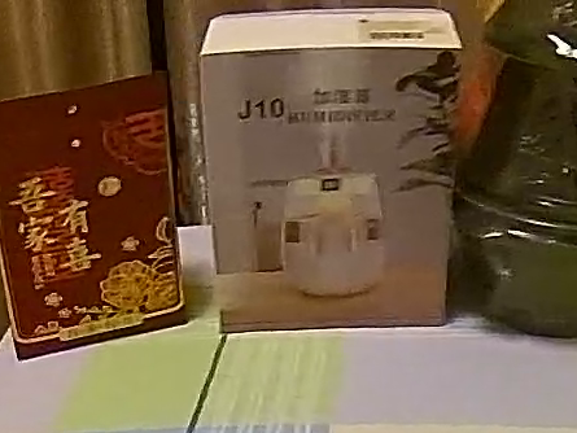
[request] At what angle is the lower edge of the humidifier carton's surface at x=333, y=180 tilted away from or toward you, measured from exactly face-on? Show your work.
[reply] Normal (right, down, forward): x=-0.02, y=0.36, z=-0.93
Result: away by 19 deg
